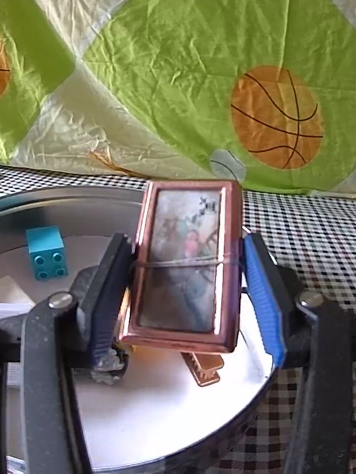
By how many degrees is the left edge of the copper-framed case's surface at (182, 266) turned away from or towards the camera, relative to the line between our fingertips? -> away by 6°
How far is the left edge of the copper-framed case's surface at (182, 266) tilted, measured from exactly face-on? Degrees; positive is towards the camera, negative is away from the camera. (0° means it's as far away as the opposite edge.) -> -6
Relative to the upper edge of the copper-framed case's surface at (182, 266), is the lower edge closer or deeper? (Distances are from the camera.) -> closer
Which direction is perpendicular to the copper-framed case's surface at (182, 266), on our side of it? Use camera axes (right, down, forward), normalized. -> (-0.11, -0.40, -0.91)
